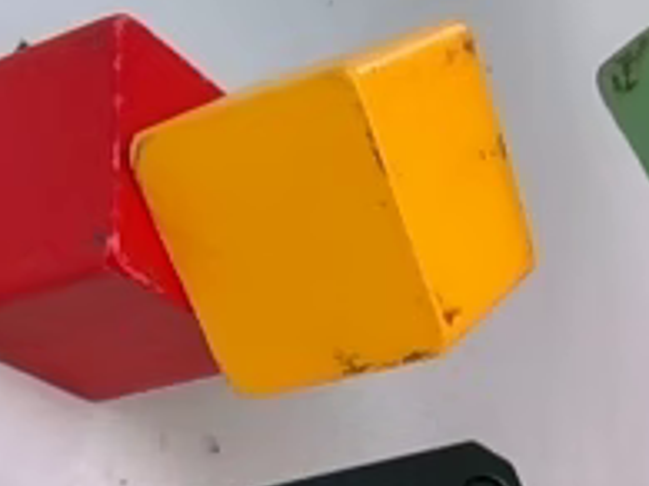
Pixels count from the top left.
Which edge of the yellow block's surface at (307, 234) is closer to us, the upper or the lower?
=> Upper
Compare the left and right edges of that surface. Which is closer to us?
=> Right
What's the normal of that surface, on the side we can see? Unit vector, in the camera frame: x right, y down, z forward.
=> x=-0.43, y=0.30, z=-0.85
